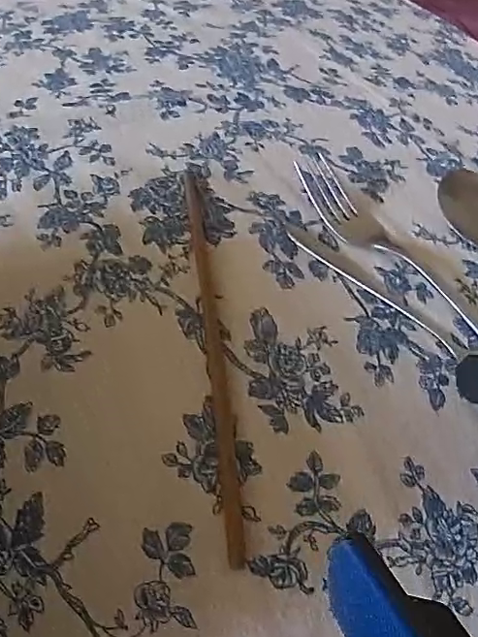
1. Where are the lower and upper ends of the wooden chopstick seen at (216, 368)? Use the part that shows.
(238, 569) and (188, 168)
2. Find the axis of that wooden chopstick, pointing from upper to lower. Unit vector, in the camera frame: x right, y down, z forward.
x=0.13, y=0.73, z=-0.67
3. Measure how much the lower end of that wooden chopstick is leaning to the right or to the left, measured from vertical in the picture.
Right by 7 degrees
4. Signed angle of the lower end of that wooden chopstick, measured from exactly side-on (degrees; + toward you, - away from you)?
43
